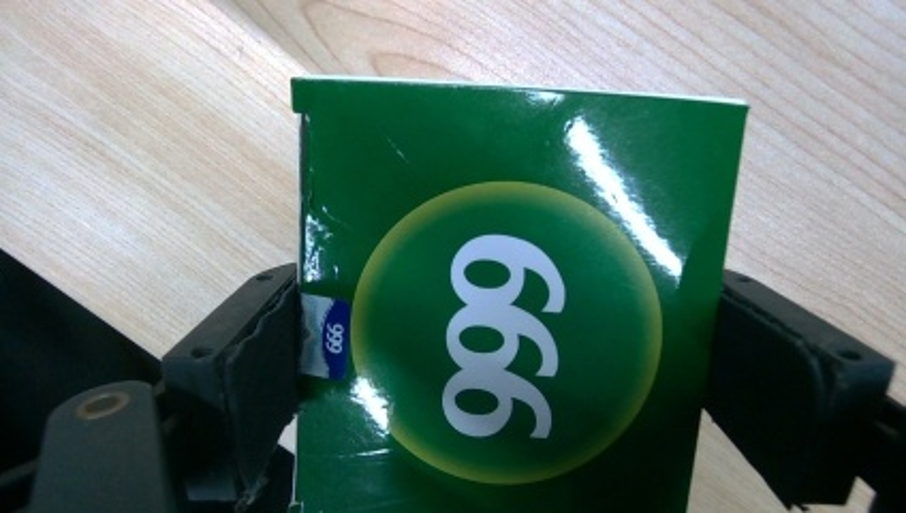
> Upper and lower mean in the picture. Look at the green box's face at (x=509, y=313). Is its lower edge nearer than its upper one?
No
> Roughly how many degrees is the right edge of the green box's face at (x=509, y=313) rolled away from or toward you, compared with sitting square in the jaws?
Toward by 3 degrees
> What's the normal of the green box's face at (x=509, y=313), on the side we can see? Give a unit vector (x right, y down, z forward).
[-0.05, 0.19, -0.98]
